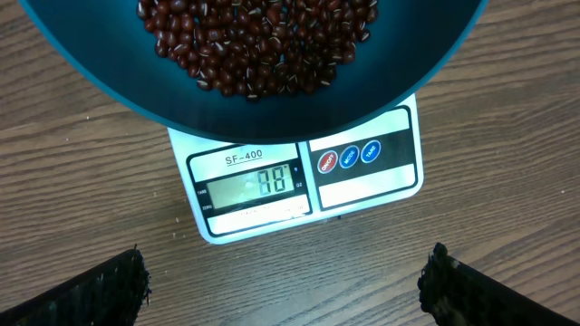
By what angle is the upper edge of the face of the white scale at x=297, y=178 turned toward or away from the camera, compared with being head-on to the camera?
Toward the camera by 16 degrees
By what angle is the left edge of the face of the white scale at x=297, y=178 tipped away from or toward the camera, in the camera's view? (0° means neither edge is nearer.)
Toward the camera by 8 degrees
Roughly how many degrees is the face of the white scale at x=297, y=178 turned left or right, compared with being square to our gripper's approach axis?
Right by 6 degrees
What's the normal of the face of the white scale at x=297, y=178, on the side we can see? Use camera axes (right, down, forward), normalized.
[0.10, 0.21, -0.97]
